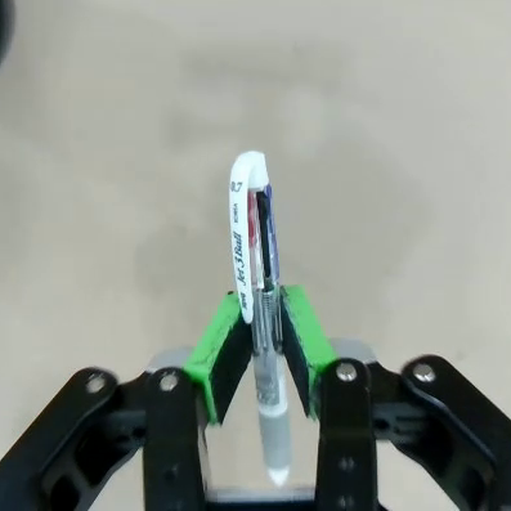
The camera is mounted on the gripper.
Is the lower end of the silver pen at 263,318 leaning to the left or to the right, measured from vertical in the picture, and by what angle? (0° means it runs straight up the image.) 7 deg to the right
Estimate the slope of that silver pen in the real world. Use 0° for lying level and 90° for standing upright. 11 deg
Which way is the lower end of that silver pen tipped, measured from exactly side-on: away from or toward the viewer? away from the viewer
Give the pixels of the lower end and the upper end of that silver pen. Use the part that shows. 283,484 and 244,152
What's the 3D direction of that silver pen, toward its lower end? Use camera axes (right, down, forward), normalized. [0.10, 0.88, 0.46]
